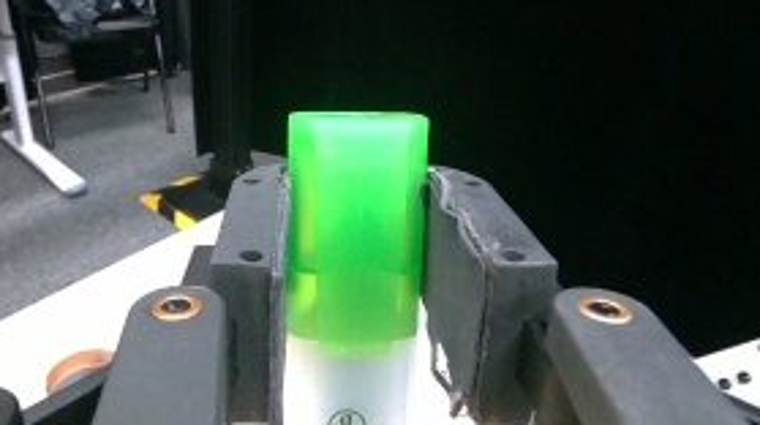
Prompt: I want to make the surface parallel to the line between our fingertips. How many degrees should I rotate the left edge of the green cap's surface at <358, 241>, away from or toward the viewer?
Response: Turn it 1° toward the viewer.

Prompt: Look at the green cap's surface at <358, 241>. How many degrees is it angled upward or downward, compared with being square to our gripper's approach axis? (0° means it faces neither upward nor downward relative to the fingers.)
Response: 10° upward.

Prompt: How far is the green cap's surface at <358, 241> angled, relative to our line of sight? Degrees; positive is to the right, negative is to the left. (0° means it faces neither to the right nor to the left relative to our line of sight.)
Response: 4

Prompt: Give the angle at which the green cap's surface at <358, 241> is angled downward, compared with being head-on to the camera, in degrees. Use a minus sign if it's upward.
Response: 13

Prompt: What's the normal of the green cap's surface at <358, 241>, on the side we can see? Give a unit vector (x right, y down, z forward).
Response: [0.10, 0.18, -0.98]

